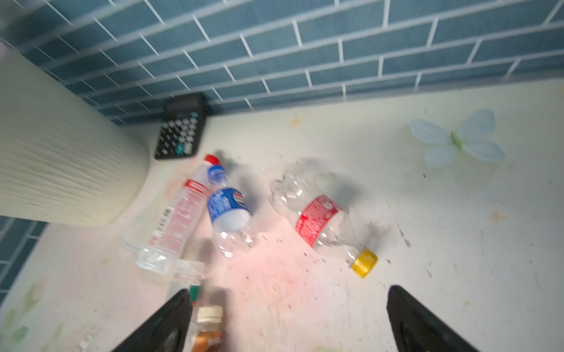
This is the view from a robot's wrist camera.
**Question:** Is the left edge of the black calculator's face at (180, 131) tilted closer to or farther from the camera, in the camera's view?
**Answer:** Farther

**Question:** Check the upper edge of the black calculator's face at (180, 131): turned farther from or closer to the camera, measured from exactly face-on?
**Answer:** Farther

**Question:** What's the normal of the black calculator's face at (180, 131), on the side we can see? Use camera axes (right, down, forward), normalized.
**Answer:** [-0.34, -0.30, -0.89]

